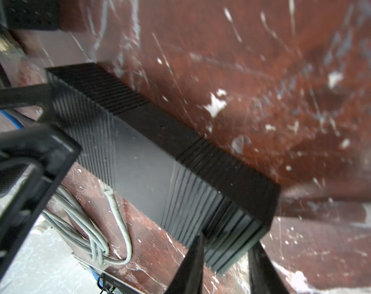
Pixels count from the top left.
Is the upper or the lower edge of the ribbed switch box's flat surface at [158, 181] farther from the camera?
The lower edge.
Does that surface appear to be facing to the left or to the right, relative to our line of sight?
To the left.
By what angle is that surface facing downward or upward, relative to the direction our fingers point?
2° downward.
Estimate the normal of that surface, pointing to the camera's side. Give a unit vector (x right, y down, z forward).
x=-0.59, y=0.44, z=-0.68
